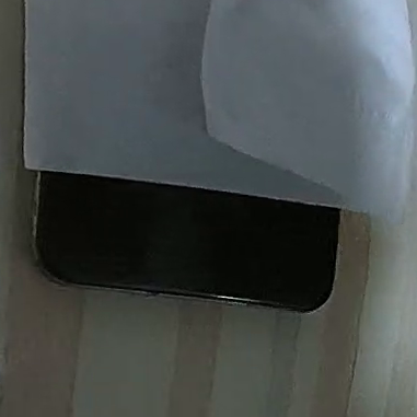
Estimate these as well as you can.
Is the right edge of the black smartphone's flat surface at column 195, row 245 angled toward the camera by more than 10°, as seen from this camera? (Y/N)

N

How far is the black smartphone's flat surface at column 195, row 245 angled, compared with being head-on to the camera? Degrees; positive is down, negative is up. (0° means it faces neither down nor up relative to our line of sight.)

6

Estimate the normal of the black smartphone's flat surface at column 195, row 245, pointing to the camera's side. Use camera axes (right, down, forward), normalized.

[0.56, 0.03, -0.83]

